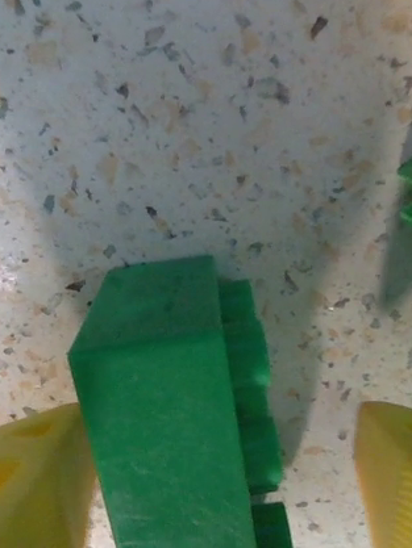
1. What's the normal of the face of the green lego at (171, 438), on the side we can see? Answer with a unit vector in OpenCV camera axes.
(0.01, 0.33, -0.94)
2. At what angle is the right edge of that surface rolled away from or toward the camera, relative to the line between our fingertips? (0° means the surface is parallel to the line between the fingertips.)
away by 2 degrees
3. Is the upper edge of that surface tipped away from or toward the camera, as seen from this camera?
toward
